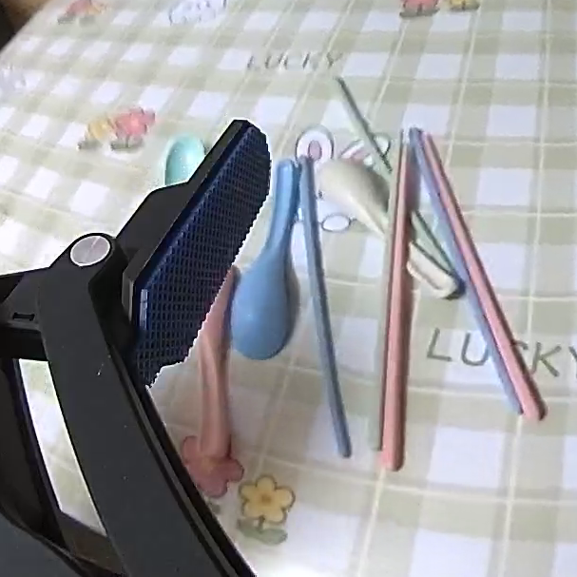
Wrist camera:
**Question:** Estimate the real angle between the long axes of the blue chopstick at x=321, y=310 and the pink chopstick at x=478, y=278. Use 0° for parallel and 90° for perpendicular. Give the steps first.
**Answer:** Ends: upper x=304, y=160; lower x=346, y=457
Axis, lower to upper (right, down, forward): [-0.05, -0.87, 0.49]
Other ends: upper x=422, y=132; lower x=539, y=420
Other axis, lower to upper: [-0.08, -0.84, 0.53]
Result: 4°

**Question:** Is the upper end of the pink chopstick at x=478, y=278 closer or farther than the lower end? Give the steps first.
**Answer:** Ends: upper x=422, y=132; lower x=539, y=420
Axis, lower to upper (right, down, forward): [-0.08, -0.84, 0.53]
Result: farther

